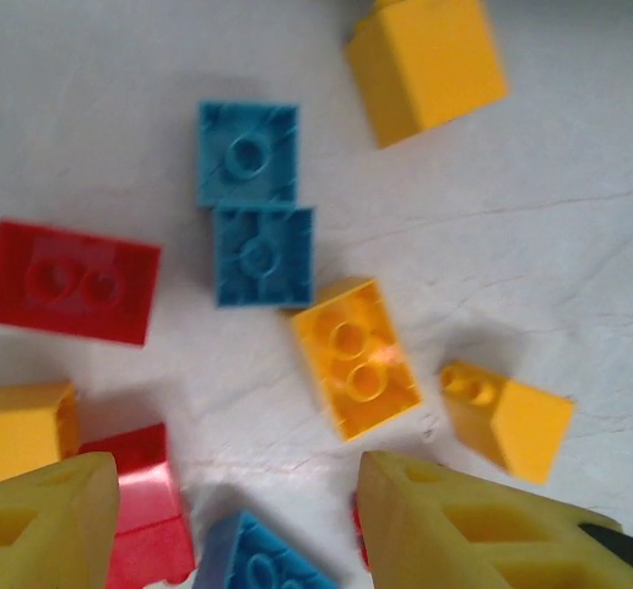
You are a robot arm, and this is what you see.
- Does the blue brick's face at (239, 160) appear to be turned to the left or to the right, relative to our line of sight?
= right
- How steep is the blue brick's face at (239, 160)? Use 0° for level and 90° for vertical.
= 12 degrees
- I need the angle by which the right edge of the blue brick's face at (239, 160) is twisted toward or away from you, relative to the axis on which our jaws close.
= 13 degrees away
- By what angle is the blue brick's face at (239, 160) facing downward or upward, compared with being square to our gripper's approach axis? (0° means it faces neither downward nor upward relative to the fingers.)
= 9 degrees up
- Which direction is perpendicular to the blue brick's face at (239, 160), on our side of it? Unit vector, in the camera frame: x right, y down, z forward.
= [0.39, 0.28, -0.88]
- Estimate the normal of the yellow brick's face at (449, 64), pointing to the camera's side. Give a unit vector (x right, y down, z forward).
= [0.30, 0.09, -0.95]
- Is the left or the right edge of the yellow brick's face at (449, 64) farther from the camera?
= right
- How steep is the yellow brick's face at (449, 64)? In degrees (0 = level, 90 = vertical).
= 1 degree
